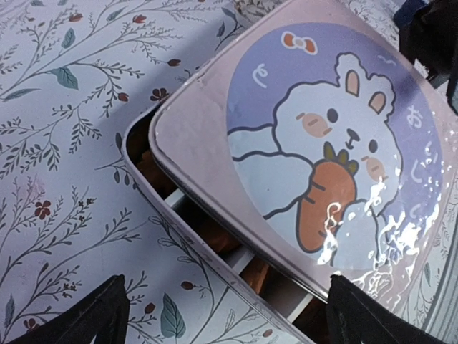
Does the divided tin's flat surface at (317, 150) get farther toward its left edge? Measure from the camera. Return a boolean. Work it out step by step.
Normal (right, down, forward): x=0.14, y=-0.22, z=-0.97
Result: False
